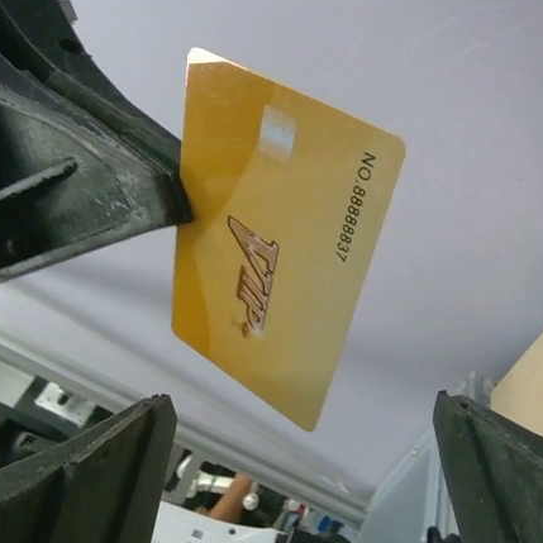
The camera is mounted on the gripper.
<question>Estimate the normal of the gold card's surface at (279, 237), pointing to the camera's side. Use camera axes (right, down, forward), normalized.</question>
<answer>(-0.62, 0.39, -0.68)</answer>
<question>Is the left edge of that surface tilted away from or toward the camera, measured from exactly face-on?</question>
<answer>away</answer>
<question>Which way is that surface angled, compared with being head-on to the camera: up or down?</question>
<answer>down</answer>
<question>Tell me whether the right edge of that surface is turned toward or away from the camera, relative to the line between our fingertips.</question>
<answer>toward</answer>
